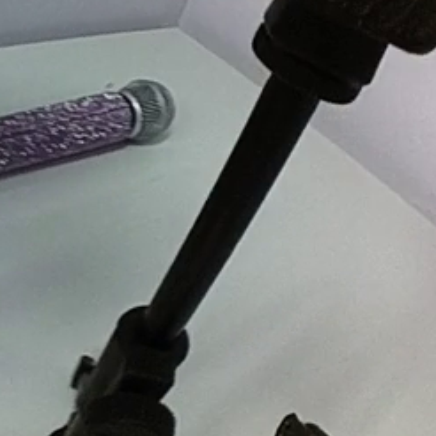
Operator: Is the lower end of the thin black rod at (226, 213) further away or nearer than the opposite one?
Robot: further away
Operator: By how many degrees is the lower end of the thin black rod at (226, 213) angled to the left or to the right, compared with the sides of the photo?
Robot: left by 29°
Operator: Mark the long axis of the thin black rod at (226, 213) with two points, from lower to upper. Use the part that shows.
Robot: (152, 339) and (295, 84)
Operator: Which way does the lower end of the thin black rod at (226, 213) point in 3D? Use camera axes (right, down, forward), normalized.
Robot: (-0.39, 0.71, 0.59)
